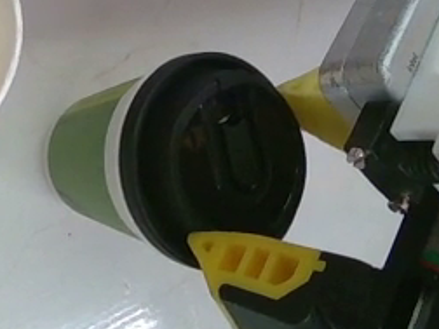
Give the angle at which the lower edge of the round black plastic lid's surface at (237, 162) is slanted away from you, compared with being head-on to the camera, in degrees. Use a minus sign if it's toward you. 0
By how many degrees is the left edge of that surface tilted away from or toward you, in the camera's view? Toward me by 38°
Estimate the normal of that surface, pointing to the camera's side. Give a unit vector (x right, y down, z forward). [0.60, 0.01, -0.80]
